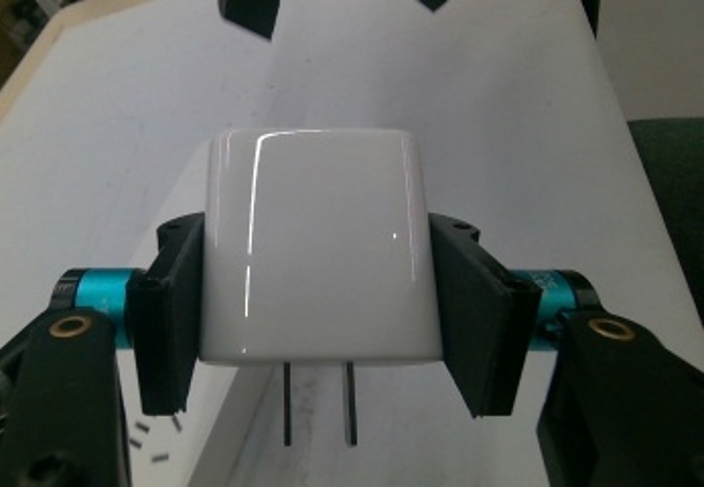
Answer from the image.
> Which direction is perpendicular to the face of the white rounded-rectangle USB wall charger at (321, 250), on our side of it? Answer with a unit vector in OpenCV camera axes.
[0.14, -0.22, -0.97]
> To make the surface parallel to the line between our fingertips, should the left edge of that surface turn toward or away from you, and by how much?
turn it 2 degrees toward me
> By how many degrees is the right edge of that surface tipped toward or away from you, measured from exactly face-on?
4 degrees away
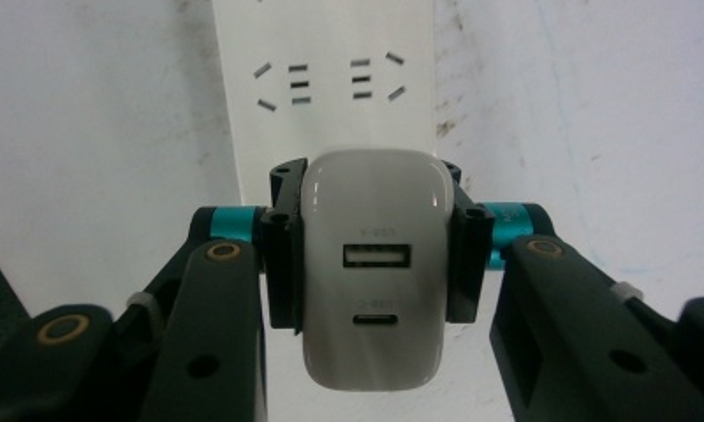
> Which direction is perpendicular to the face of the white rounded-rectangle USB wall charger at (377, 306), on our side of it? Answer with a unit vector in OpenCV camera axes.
[0.01, 0.21, -0.98]
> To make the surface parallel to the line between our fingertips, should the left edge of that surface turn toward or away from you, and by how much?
turn it 3 degrees toward me
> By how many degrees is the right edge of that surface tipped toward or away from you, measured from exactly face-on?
5 degrees away
